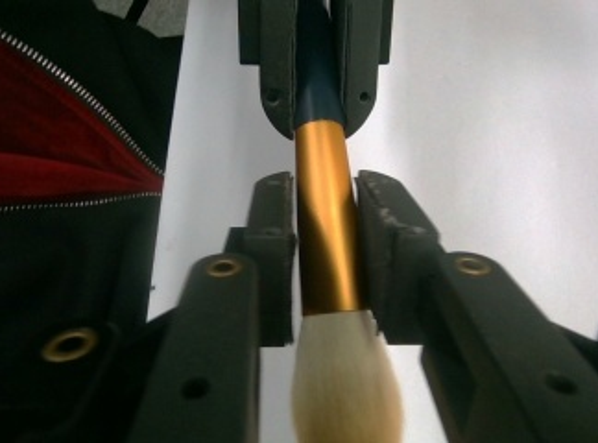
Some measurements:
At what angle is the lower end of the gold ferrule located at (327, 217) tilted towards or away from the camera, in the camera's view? Towards by 18 degrees.
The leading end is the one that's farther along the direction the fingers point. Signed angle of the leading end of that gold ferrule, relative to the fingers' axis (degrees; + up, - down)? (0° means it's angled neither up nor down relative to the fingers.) 55
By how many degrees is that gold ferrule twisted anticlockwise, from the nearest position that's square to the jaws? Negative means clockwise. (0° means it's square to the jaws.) 3
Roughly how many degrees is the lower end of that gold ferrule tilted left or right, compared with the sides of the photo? Right by 3 degrees.
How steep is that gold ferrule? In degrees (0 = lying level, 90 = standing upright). 1 degree.
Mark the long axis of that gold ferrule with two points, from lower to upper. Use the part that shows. (332, 312) and (321, 121)
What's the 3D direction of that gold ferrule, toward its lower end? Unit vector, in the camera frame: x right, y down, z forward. x=0.04, y=0.96, z=-0.29
